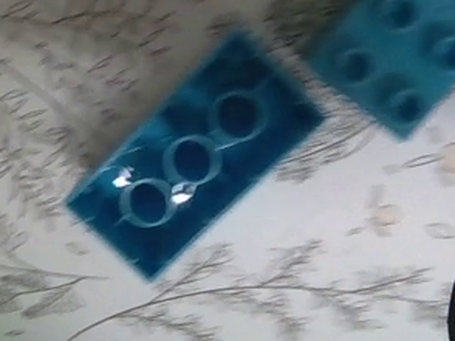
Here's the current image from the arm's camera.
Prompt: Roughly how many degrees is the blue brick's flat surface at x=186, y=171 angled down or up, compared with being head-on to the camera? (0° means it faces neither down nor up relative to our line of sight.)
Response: 20 degrees down

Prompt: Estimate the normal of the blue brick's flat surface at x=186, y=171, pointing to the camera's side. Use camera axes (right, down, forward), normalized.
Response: (0.02, 0.34, -0.94)

